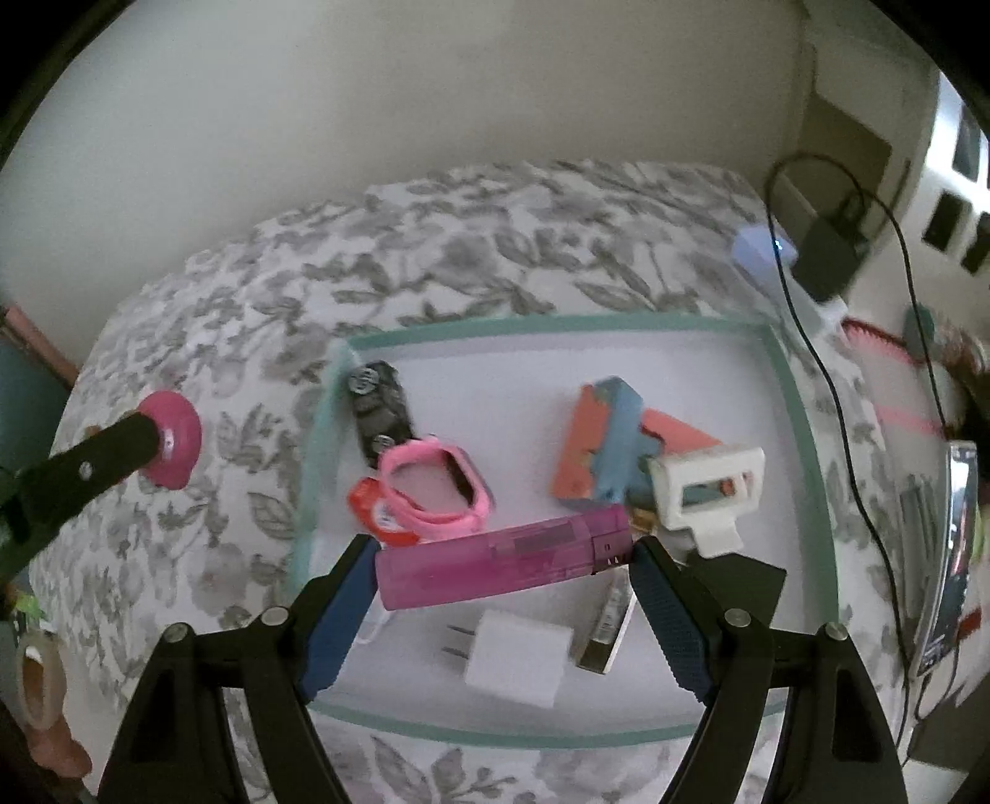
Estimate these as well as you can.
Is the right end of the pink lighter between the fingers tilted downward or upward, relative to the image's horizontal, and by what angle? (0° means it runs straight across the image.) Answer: 12 degrees up.
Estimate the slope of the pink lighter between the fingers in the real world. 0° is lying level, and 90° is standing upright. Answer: 7 degrees.
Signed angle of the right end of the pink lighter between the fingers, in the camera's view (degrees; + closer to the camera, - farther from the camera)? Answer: -1
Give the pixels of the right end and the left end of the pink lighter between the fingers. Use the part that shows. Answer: (630, 530) and (378, 584)
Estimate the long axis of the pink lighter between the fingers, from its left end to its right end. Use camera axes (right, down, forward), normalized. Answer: (0.98, -0.19, 0.08)
